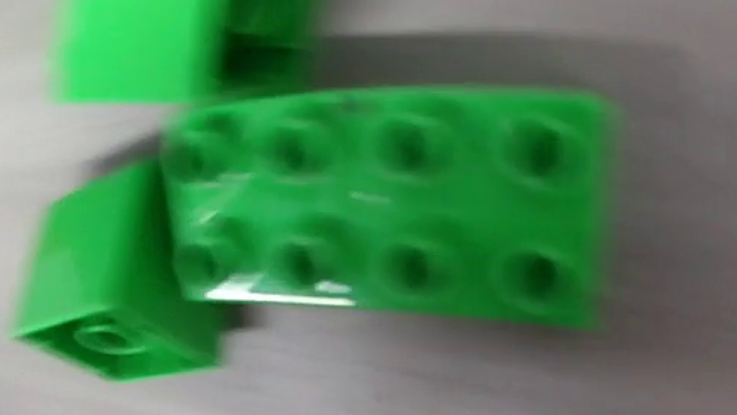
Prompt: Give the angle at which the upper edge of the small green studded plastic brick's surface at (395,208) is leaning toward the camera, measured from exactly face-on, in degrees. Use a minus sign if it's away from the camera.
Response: 12

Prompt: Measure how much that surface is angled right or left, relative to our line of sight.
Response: 17° left

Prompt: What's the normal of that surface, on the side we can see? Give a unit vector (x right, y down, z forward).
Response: [-0.32, 0.19, -0.93]

